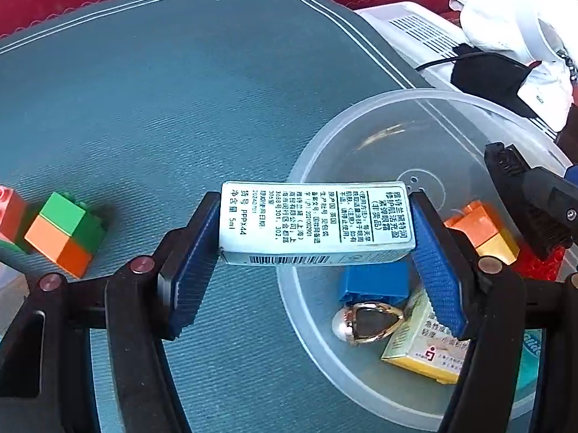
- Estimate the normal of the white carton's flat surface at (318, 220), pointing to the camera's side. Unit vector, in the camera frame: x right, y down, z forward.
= x=0.00, y=-0.34, z=-0.94
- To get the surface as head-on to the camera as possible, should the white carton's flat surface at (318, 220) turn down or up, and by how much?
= turn it down by 19°
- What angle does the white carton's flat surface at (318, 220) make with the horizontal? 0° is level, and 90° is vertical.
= 8°
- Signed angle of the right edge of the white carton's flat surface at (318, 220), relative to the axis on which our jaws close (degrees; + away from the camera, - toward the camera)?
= 3
